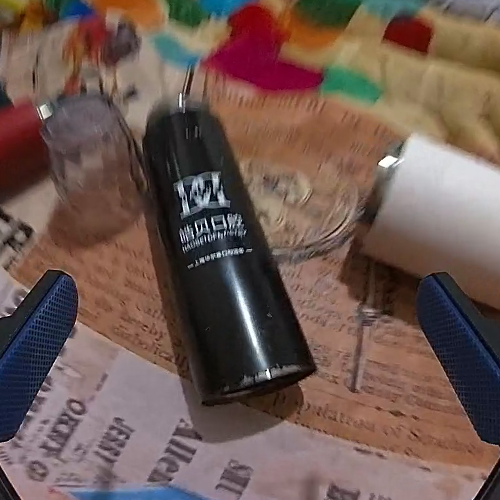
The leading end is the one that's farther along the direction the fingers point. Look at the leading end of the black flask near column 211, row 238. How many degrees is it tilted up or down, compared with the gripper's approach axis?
Up by 34°
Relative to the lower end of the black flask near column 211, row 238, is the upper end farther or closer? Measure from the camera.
Farther
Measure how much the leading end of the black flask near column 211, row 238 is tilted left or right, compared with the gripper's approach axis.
Left by 21°
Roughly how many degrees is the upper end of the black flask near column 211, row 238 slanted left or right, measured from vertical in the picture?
Left by 17°
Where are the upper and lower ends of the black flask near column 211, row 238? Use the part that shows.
column 165, row 81 and column 263, row 393
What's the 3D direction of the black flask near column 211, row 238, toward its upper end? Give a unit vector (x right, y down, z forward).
(-0.31, -0.84, 0.45)
